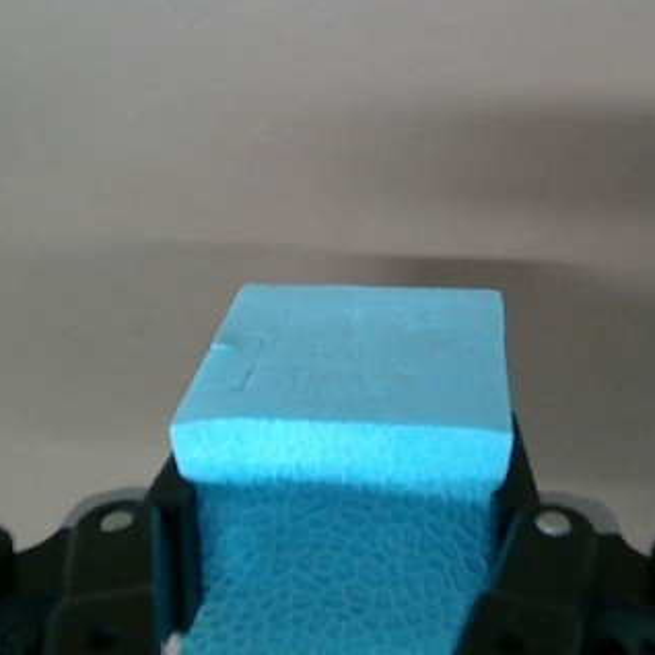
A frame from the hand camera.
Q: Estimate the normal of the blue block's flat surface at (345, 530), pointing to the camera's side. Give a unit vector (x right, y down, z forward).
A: (-0.13, 0.31, -0.94)
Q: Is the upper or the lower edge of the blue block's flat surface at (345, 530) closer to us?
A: the upper edge
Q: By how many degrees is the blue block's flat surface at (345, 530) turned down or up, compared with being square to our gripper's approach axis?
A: 0°
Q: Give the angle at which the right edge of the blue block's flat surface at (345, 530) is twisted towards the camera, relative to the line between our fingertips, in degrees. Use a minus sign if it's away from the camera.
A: 2
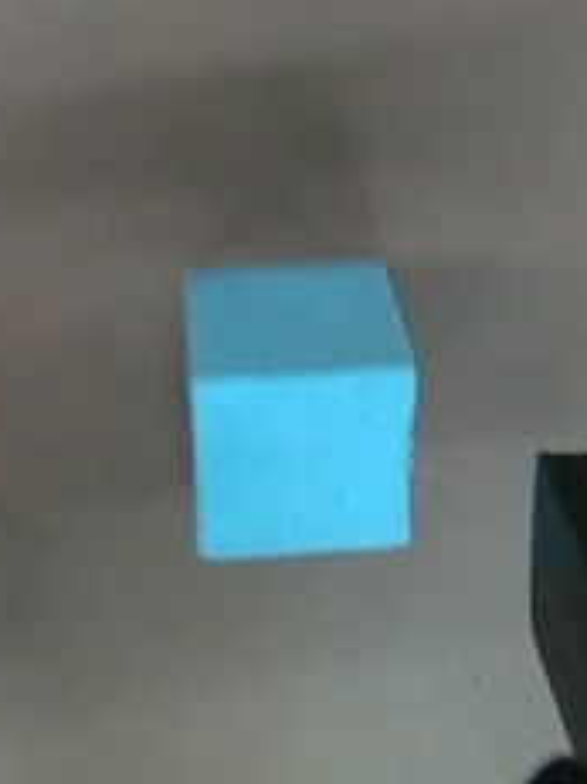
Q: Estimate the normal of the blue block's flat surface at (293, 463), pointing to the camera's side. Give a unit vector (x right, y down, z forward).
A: (0.08, 0.61, -0.79)
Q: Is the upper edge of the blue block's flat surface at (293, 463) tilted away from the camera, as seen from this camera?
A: no
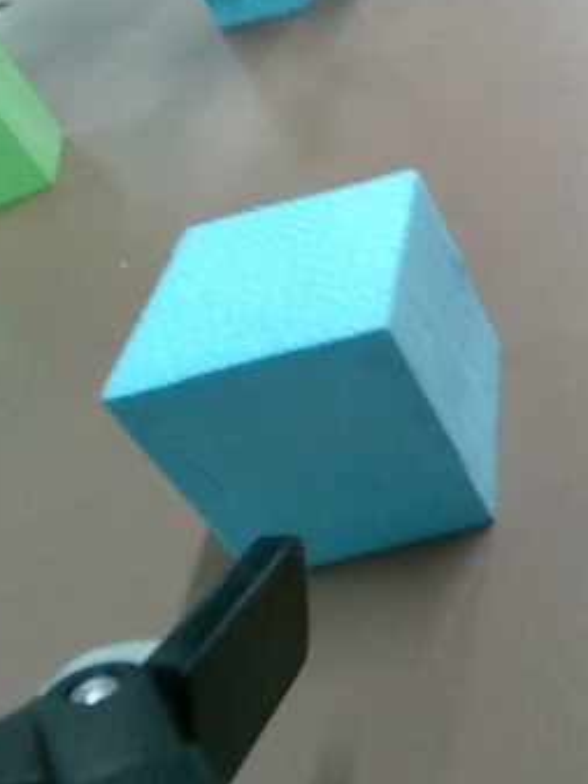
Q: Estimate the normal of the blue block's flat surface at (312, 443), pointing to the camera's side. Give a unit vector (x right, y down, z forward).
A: (-0.17, 0.69, -0.71)
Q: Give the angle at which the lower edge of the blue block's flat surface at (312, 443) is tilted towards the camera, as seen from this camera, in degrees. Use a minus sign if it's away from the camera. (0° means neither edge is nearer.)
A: -47
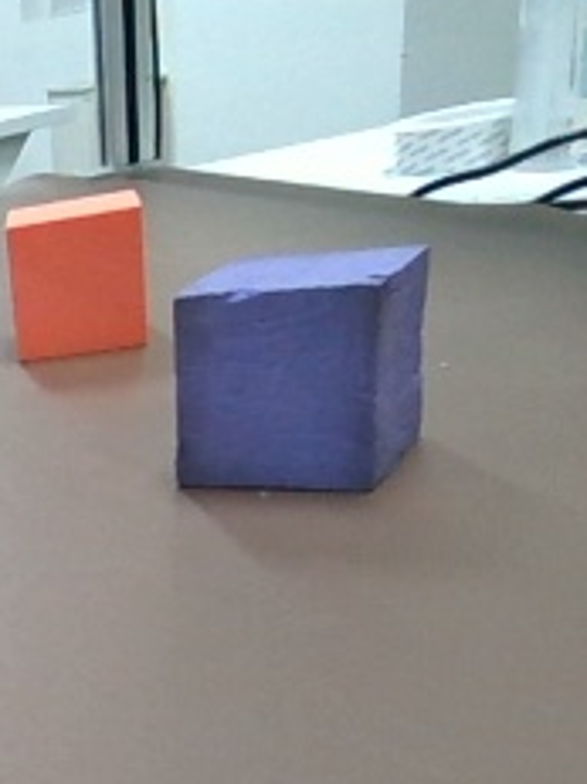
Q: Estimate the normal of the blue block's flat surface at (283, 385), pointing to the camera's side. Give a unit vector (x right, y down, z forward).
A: (-0.24, 0.28, -0.93)
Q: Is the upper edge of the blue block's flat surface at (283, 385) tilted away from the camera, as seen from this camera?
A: no
